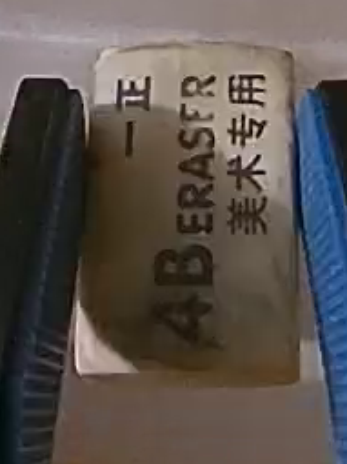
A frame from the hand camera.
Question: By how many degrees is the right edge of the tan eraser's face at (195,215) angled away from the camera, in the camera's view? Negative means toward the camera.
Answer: 6

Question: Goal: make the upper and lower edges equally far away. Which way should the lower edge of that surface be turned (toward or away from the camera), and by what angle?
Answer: turn it 27° away from the camera

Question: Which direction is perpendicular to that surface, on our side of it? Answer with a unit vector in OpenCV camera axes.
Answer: [0.08, -0.43, -0.90]

